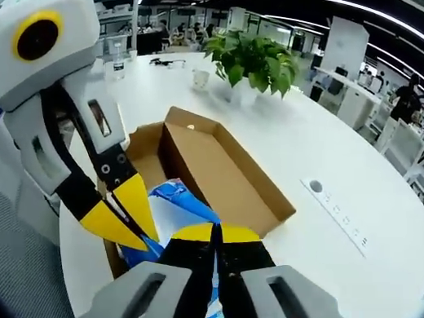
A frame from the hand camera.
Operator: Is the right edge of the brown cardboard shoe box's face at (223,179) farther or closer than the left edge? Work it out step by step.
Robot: Normal (right, down, forward): (0.55, -0.73, -0.41)
Result: Farther
